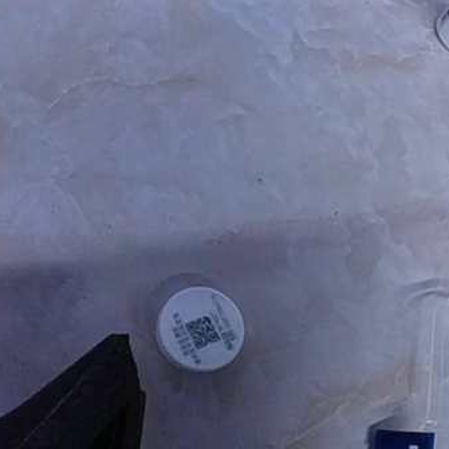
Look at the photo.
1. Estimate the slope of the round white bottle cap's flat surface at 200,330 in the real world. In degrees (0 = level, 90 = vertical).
1°
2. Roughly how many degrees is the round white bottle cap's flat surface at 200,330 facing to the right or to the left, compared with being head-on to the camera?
8° right
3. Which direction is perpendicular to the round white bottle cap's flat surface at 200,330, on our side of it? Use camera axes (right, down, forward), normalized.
x=0.20, y=-0.31, z=-0.93
